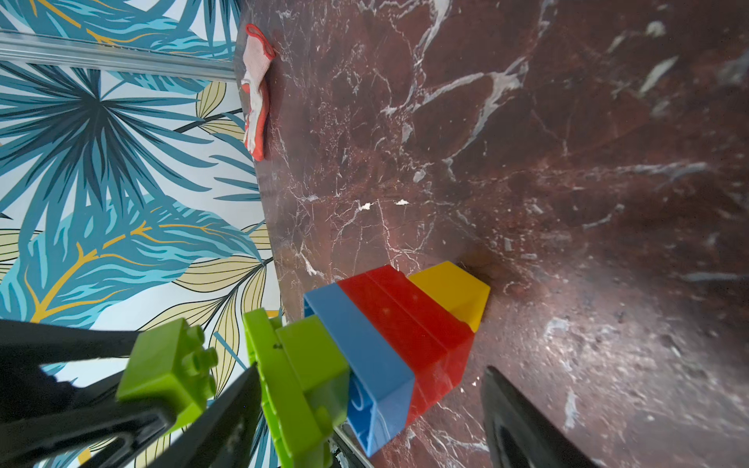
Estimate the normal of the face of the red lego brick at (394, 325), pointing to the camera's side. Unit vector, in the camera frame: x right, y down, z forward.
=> x=0.09, y=-0.89, z=-0.44
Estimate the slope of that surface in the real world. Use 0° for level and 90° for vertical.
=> 90°
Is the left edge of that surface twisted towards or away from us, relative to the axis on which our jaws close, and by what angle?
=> 5° towards
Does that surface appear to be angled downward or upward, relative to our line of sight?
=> up
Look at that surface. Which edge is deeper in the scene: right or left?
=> right
